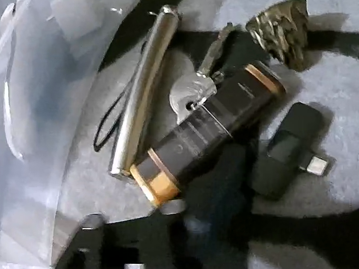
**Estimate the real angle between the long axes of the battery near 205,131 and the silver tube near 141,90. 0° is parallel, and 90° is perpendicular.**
40°

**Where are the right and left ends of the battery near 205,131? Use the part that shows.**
271,70 and 143,193

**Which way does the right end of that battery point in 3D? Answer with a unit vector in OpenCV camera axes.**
x=0.74, y=-0.68, z=0.00

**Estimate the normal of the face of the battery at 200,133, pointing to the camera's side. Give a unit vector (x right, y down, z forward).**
x=-0.34, y=-0.37, z=-0.86

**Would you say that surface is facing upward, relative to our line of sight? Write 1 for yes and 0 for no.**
1

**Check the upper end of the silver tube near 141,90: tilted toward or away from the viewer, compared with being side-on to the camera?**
away

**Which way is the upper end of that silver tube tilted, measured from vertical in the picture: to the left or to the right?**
right

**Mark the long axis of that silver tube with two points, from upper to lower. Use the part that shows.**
172,6 and 121,177

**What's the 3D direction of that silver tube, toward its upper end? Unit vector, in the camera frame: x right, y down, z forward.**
x=0.19, y=-0.93, z=0.32

